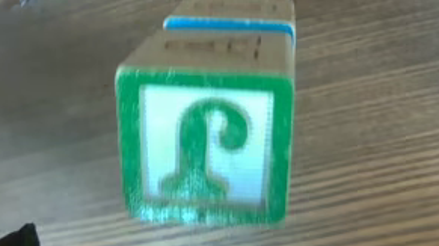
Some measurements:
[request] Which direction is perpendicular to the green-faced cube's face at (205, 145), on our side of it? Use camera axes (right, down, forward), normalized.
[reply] x=-0.11, y=0.43, z=-0.90
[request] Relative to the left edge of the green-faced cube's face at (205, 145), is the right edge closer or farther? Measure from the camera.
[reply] closer
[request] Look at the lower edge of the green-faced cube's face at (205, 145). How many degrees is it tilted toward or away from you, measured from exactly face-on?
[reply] 28° away from me
